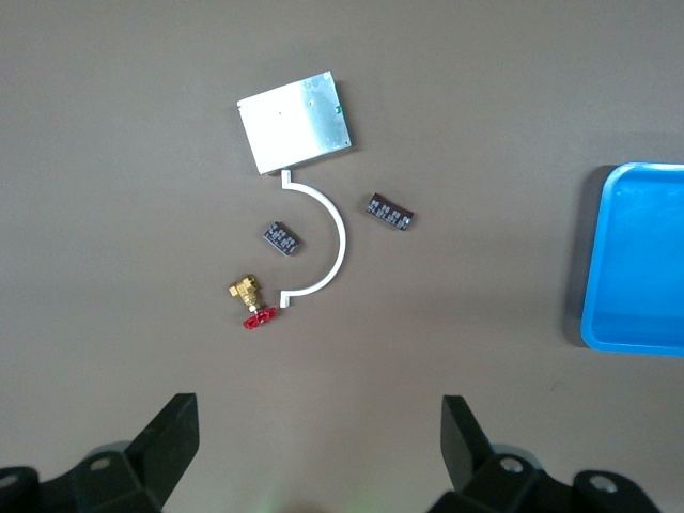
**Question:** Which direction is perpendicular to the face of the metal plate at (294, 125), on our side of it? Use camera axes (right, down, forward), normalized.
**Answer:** [-0.04, 0.19, -0.98]

